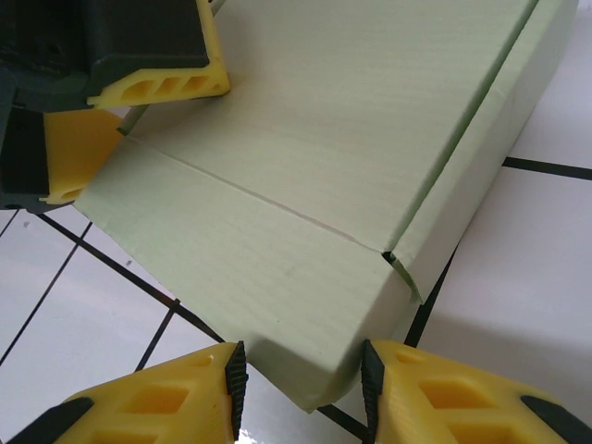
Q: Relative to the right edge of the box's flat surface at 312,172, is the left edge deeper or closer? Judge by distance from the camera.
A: Deeper
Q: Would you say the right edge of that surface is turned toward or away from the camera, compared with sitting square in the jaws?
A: Toward the camera
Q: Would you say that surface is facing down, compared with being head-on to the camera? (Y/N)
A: N
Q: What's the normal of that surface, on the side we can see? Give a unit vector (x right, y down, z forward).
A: [-0.46, -0.40, -0.79]
